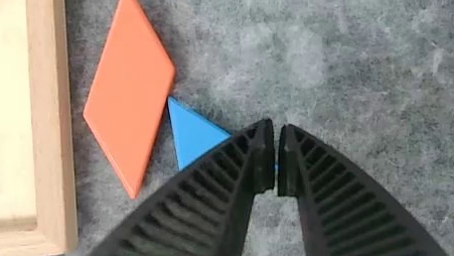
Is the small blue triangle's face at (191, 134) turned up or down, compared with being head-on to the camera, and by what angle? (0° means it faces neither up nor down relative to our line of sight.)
down by 2 degrees

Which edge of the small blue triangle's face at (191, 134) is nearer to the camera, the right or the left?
the right edge

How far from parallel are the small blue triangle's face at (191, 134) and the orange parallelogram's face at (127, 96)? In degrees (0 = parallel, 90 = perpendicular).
9 degrees

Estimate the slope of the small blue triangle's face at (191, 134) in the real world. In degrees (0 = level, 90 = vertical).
3 degrees

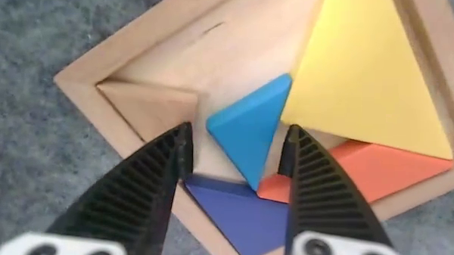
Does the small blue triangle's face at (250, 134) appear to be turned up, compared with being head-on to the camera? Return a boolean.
false

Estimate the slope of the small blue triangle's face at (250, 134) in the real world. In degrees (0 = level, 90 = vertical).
2 degrees

